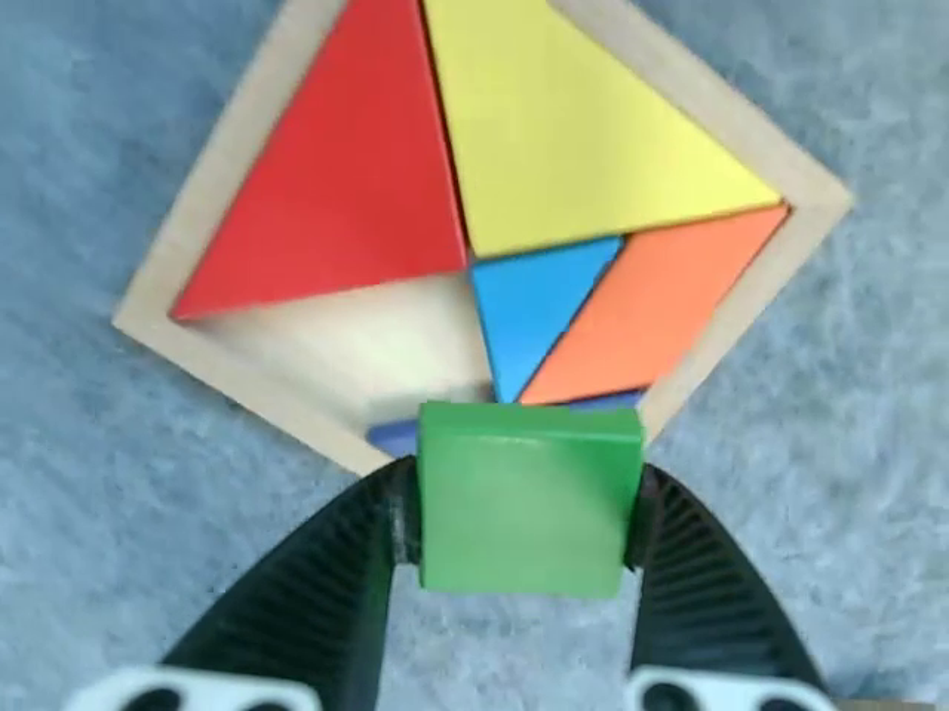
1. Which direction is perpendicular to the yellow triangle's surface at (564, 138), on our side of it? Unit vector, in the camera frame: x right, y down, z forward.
x=0.03, y=0.34, z=-0.94
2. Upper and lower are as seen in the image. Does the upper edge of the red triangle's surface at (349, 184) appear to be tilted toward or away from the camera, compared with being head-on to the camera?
toward
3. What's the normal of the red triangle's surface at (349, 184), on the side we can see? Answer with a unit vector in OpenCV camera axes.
x=0.01, y=0.38, z=-0.93
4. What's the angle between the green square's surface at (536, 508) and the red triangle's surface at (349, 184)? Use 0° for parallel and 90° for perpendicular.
4 degrees
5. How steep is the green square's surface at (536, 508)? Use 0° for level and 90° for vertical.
7 degrees
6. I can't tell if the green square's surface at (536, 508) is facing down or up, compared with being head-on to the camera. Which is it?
down
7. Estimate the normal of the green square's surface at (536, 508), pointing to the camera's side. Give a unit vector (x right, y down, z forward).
x=-0.04, y=0.42, z=-0.91
